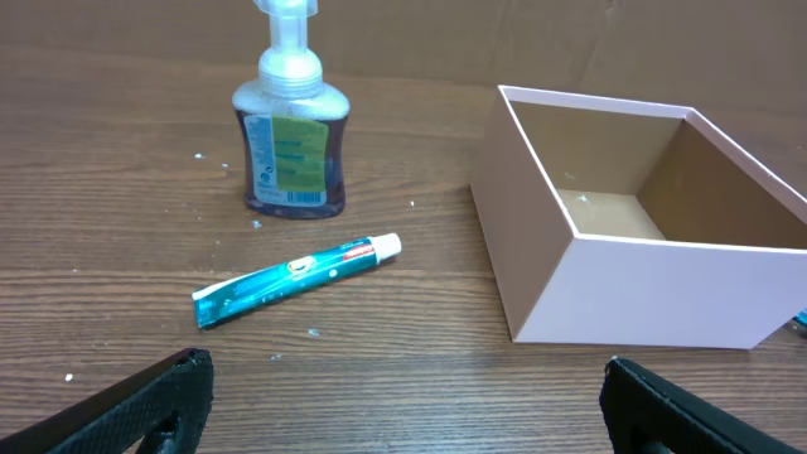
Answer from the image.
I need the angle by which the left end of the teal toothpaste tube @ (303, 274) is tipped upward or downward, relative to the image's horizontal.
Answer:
19° down
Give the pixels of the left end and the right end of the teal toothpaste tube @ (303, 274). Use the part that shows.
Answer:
(194, 312) and (399, 241)
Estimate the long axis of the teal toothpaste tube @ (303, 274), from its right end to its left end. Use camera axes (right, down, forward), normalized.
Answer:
x=-0.88, y=0.29, z=-0.37
